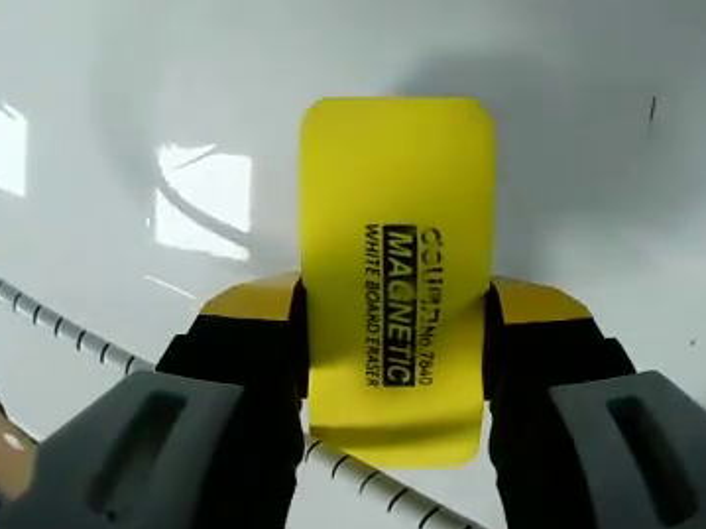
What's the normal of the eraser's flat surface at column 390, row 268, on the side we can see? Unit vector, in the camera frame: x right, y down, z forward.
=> [-0.07, 0.19, -0.98]
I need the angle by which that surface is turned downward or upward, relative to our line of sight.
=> 11 degrees downward
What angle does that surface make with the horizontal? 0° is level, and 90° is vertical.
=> 10 degrees
